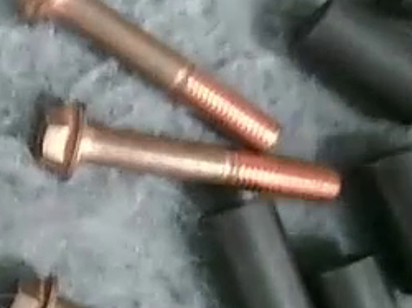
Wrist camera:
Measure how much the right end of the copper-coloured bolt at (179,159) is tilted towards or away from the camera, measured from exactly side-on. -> 18 degrees away
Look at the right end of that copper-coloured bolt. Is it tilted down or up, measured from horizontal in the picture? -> down
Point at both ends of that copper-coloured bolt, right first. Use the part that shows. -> (340,188) and (37,133)
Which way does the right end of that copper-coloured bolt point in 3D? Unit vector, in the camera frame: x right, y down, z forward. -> (0.92, 0.20, 0.32)
